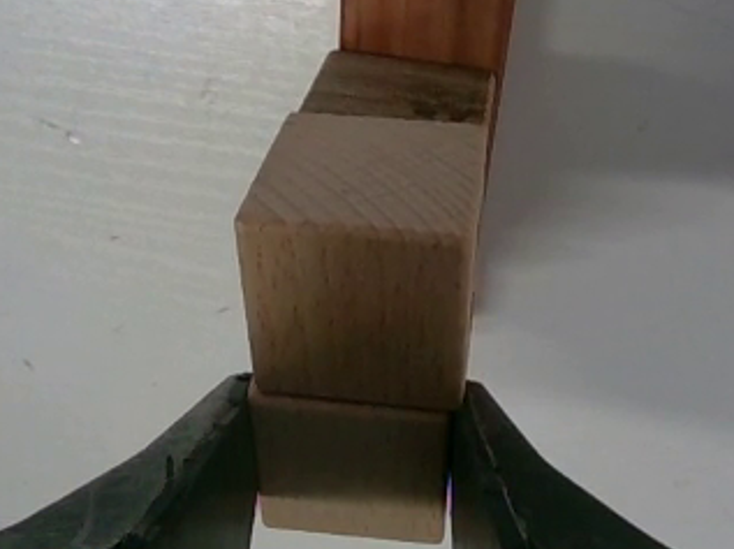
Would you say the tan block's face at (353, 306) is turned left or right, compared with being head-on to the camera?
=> left
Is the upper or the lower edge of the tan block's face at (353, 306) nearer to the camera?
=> the upper edge
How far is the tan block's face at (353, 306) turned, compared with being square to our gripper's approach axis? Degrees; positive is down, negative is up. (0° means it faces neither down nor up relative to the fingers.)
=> -13
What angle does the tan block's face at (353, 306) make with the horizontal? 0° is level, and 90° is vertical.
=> 1°
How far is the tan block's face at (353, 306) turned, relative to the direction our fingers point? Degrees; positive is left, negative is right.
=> 8
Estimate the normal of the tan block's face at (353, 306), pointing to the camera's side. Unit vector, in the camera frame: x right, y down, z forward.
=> x=-0.16, y=0.59, z=-0.79
